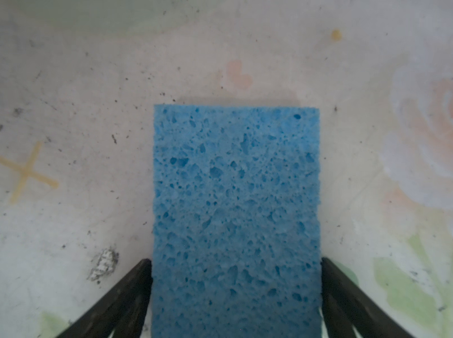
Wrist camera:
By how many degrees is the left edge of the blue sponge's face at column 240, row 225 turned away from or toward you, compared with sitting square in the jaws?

1 degree toward

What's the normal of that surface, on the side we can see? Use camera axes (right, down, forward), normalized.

[-0.02, -0.02, -1.00]

